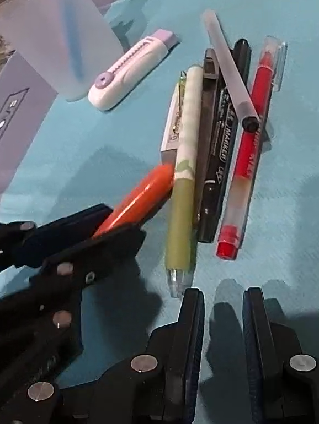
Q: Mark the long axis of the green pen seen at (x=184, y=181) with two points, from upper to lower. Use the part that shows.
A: (x=195, y=65) and (x=176, y=298)
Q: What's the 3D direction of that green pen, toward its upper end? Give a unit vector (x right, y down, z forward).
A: (0.09, -0.92, 0.38)
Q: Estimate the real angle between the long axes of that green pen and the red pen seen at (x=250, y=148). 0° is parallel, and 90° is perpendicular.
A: 12°.
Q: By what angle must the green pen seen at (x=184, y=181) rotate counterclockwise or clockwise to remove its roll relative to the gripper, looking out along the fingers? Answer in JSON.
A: {"turn": "CCW", "degrees": 1}
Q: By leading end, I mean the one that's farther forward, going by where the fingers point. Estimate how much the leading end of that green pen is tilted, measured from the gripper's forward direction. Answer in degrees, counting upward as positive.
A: 52
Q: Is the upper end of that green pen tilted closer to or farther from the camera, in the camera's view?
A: Farther.
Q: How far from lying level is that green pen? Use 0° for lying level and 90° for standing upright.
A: 2°.
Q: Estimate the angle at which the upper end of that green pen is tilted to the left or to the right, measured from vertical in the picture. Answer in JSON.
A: {"direction": "right", "degrees": 5}
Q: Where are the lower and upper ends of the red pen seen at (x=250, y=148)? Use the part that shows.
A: (x=224, y=259) and (x=276, y=38)
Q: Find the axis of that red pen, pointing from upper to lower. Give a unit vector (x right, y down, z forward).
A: (-0.30, 0.90, -0.32)
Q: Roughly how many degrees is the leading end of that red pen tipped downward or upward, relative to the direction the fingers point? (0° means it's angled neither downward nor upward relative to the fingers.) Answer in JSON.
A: {"direction": "up", "degrees": 53}
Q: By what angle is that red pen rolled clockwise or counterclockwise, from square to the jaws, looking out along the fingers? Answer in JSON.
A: {"direction": "CW", "degrees": 16}
